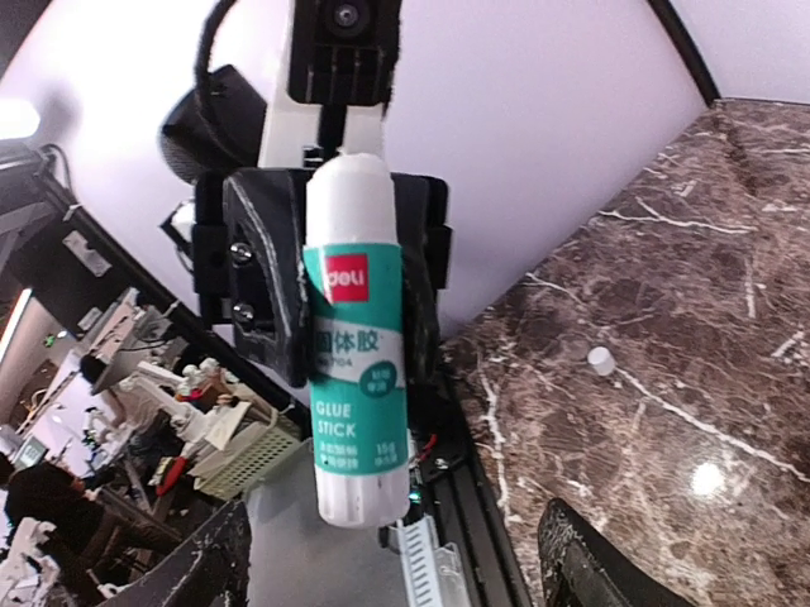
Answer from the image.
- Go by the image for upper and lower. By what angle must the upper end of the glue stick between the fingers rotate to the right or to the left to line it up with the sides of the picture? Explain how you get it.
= Ends: upper (354, 155); lower (366, 527)
Result: turn it right by 2°
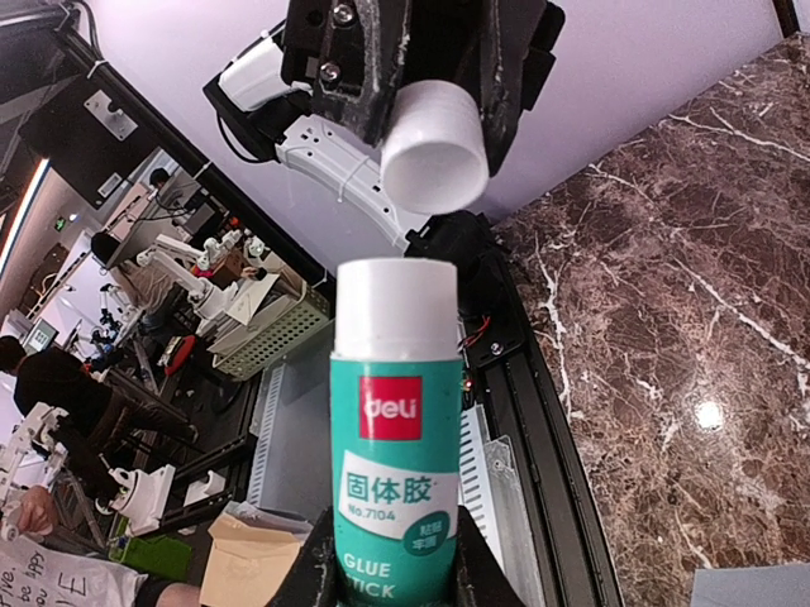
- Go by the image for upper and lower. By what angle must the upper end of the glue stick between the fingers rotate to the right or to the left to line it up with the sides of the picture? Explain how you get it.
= Ends: upper (398, 258); lower (388, 606)
Result: turn it left by 2°
